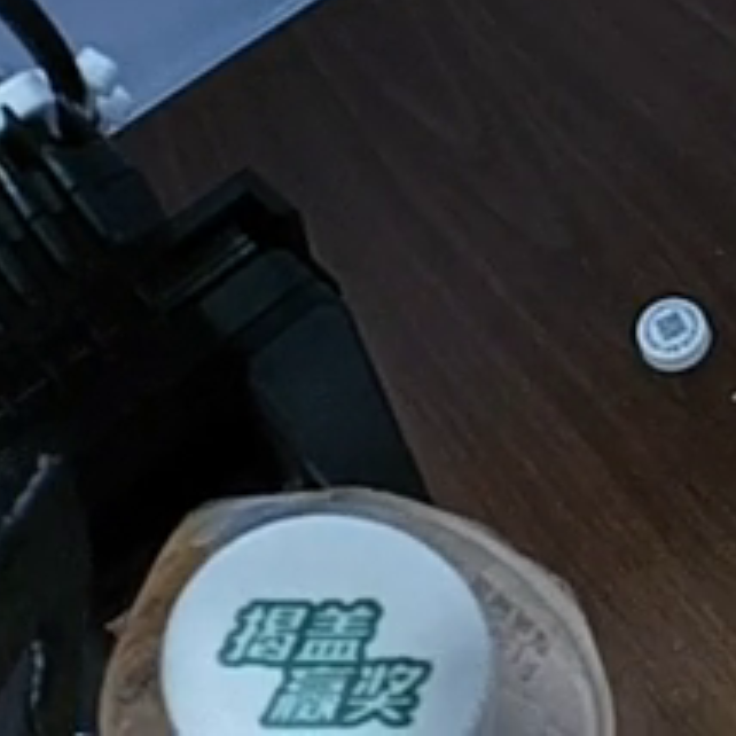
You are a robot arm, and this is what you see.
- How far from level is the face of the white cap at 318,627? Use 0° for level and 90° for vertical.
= 22 deg
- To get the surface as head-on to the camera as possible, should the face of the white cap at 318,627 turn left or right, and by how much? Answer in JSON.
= {"turn": "right", "degrees": 4}
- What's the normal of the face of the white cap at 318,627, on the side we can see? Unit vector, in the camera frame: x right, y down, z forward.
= (-0.04, -0.31, -0.95)
